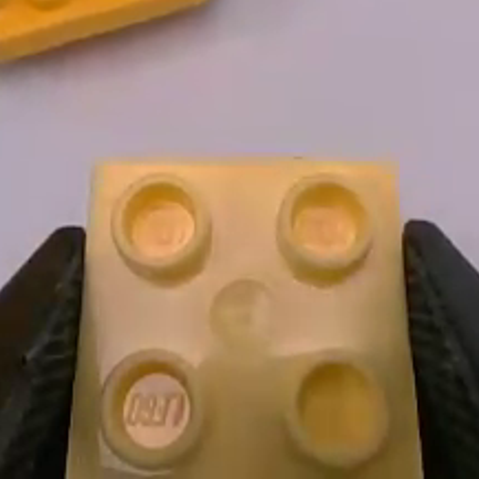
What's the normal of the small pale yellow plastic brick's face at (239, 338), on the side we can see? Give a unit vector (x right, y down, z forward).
x=0.03, y=-0.24, z=-0.97
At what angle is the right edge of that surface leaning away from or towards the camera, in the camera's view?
2 degrees away
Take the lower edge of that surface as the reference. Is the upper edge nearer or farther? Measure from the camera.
Farther
